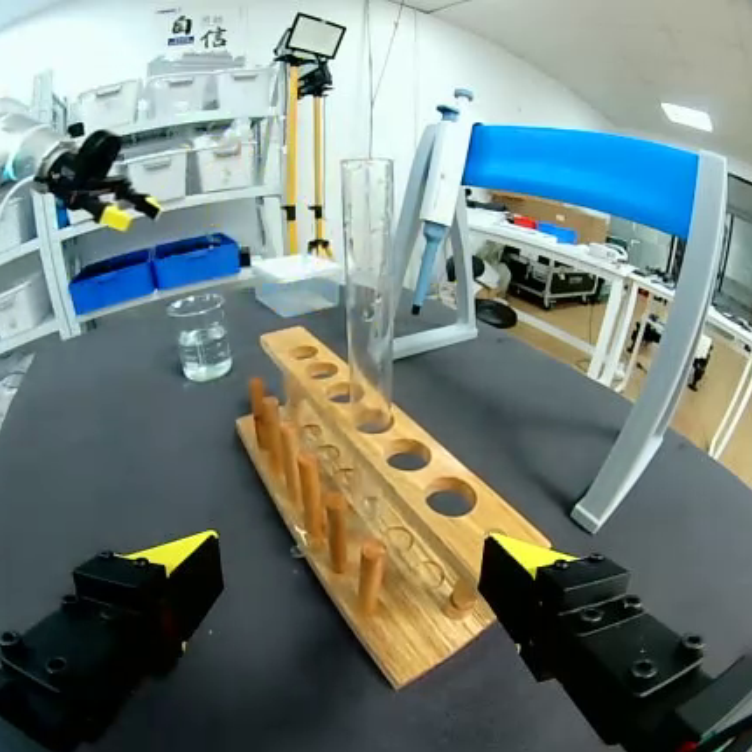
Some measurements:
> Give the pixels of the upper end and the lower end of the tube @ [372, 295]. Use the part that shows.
[367, 159] and [374, 432]
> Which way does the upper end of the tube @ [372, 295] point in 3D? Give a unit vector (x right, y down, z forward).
x=-0.01, y=-0.85, z=-0.53
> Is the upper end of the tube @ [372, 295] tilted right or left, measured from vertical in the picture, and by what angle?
1 degree left
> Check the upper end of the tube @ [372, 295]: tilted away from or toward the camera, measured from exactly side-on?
toward the camera
